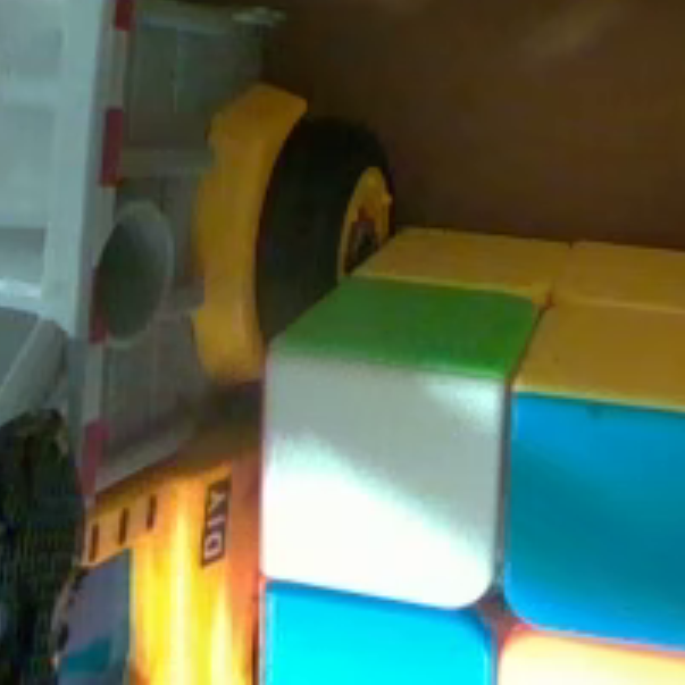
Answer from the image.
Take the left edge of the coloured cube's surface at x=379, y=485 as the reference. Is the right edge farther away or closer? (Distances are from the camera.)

Closer

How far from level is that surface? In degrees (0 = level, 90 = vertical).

6 degrees

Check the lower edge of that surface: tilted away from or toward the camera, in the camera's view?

Away

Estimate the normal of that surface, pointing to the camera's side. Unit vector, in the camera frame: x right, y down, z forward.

(-0.26, 0.26, -0.93)

